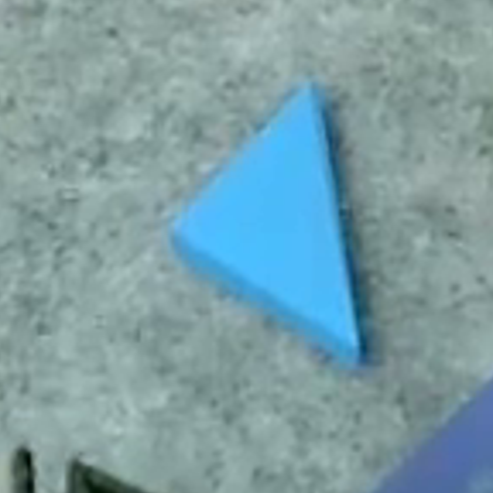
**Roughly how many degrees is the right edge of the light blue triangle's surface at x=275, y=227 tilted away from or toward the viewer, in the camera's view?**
5 deg toward the viewer

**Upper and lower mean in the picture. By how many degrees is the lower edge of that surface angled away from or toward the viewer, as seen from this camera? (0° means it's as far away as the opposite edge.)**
36 deg toward the viewer

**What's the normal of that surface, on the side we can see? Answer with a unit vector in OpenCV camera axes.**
[-0.09, -0.57, -0.82]

